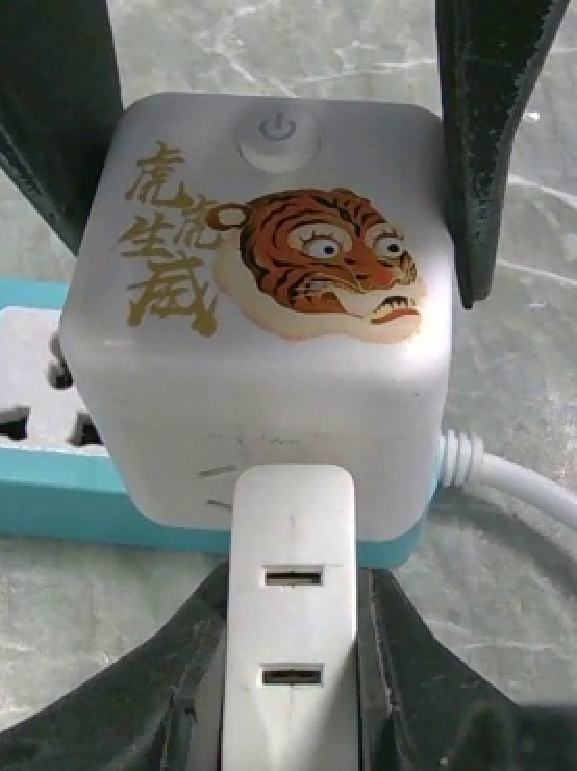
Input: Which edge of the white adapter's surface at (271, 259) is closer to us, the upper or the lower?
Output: Lower
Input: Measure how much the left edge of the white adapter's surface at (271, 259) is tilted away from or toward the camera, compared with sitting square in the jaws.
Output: Toward by 1 deg
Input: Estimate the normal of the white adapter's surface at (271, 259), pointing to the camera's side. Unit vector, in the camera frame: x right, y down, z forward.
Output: (-0.05, -0.55, -0.84)
